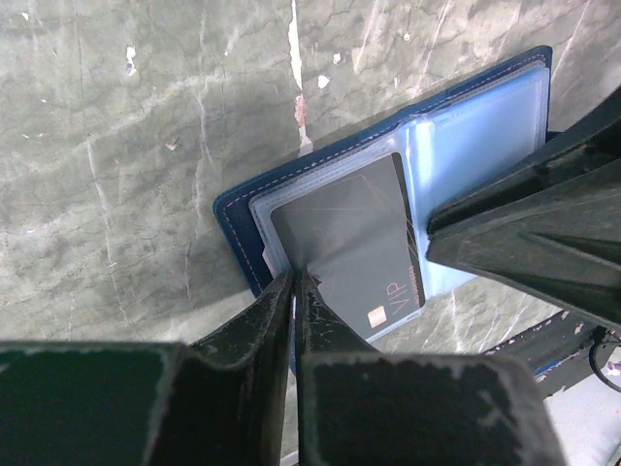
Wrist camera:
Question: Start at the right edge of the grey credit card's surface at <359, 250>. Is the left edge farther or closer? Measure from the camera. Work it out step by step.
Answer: Normal (right, down, forward): [0.40, 0.41, -0.82]
Result: Closer.

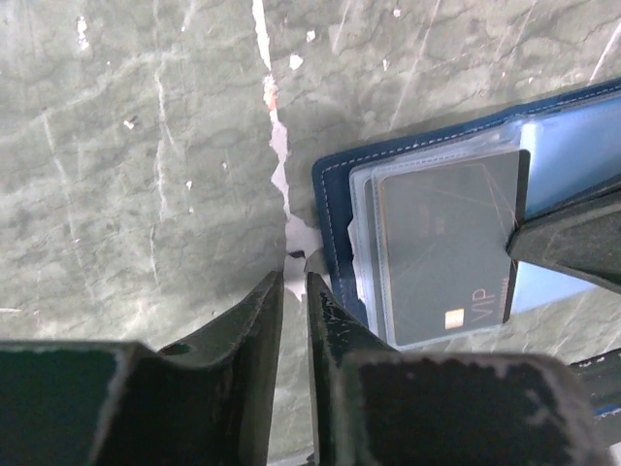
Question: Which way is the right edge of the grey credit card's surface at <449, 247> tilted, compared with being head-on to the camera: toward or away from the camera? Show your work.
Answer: Normal (right, down, forward): [0.15, 0.45, -0.88]
Result: Away from the camera.

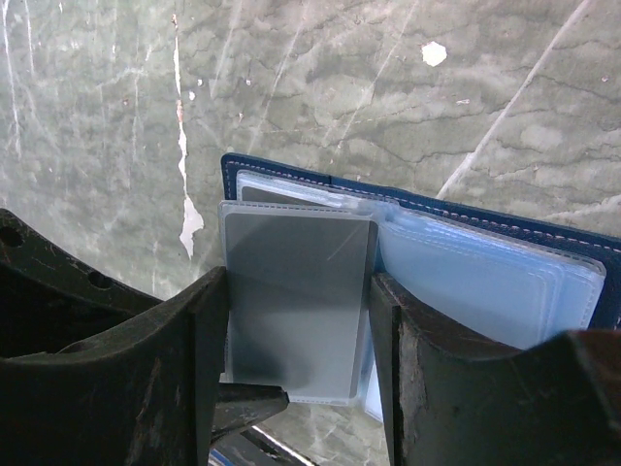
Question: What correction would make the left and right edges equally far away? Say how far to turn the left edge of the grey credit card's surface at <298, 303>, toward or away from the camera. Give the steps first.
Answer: Normal (right, down, forward): [-0.06, 0.39, -0.92]
Result: Turn it 6 degrees toward the camera.

